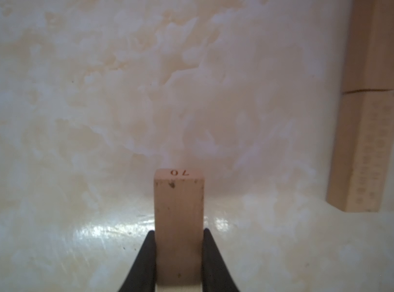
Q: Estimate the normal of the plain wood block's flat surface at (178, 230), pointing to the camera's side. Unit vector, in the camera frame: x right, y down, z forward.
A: x=0.15, y=0.14, z=-0.98
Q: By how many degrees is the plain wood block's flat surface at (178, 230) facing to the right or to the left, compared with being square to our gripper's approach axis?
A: right by 1 degree
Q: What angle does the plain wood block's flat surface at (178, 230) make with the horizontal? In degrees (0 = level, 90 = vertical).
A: 1 degree
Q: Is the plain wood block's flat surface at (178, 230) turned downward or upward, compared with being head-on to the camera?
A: down
